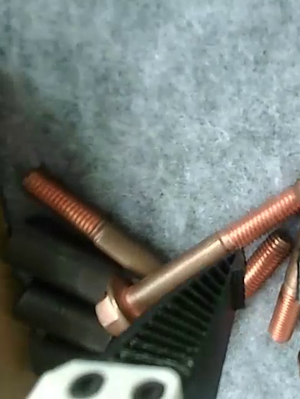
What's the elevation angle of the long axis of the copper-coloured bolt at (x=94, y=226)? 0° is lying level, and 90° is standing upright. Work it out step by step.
Ends: right (x=154, y=272); left (x=27, y=175)
Axis, left to right (right, down, forward): [0.75, 0.66, 0.03]
Up: [-0.27, 0.44, -0.86]
Result: 3°
